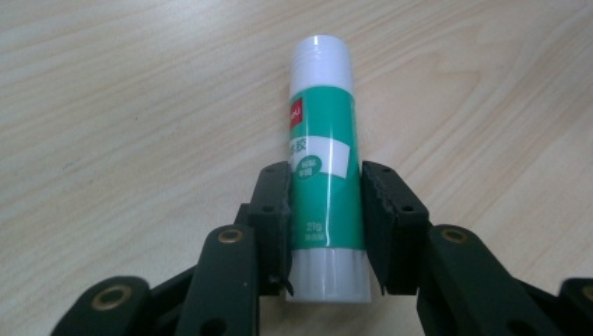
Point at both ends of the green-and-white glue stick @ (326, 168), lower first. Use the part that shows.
(332, 301) and (319, 35)

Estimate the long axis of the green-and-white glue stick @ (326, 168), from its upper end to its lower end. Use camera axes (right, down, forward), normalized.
[0.01, 0.92, -0.38]

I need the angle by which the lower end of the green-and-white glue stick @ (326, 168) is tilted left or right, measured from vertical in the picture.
3° right

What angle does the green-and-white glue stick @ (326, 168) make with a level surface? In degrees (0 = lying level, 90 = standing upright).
1°

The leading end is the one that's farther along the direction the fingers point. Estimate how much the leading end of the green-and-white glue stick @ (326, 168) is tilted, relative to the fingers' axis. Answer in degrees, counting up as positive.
49

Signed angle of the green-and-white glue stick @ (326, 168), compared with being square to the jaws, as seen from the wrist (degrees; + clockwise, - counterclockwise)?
-1

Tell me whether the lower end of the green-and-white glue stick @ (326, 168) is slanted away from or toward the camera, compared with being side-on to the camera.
Toward

